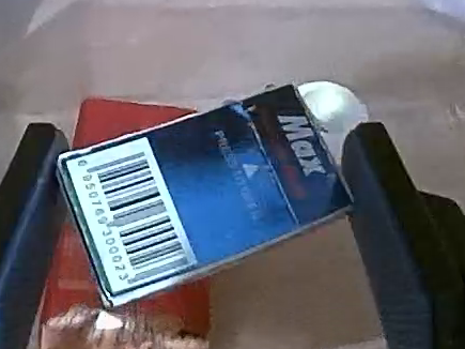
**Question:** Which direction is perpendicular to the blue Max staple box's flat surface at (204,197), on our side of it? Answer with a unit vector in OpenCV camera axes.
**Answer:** (0.15, -0.33, -0.93)

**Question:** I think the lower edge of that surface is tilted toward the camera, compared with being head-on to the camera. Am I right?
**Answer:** Yes.

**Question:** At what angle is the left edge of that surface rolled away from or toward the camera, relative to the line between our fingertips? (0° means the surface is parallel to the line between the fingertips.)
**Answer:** Toward by 6 degrees.

